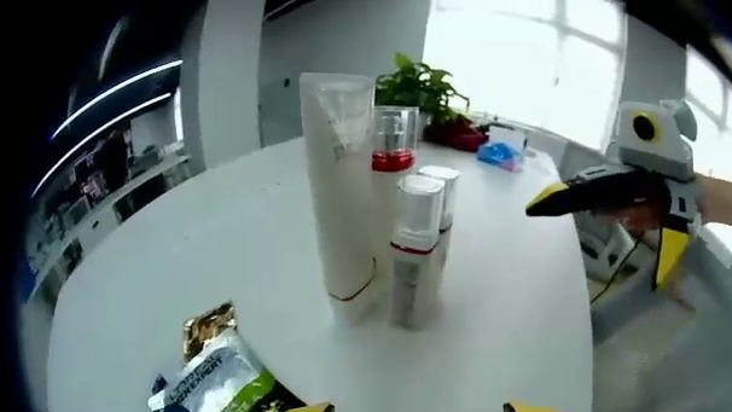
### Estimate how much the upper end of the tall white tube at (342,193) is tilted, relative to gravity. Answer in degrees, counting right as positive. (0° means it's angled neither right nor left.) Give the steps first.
Ends: upper (342,69); lower (353,320)
Axis, lower to upper (right, down, forward): [-0.02, -0.92, -0.39]
Up: [-0.01, -0.91, -0.41]
Result: 0

